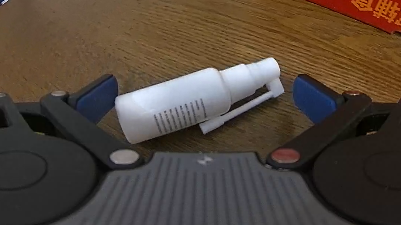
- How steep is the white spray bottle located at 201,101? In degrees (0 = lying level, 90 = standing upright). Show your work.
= Ends: right 282,73; left 118,122
Axis, left to right (right, down, forward): x=0.91, y=-0.29, z=0.31
Up: x=-0.05, y=-0.49, z=-0.87
Result: 10 degrees.
